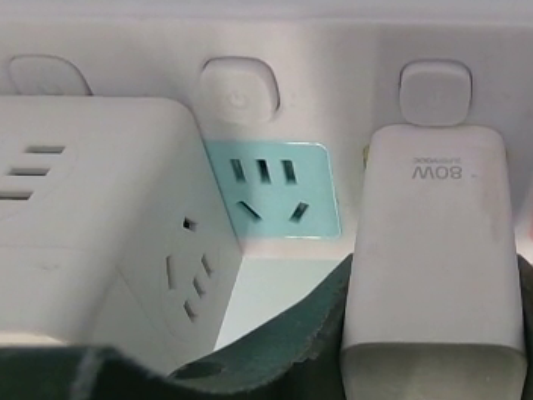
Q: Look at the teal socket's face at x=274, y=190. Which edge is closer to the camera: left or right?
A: Right.
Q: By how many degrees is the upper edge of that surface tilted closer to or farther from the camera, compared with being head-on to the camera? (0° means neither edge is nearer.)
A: Closer by 45 degrees.
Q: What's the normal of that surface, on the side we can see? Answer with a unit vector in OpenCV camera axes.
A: [-0.23, 0.70, -0.67]
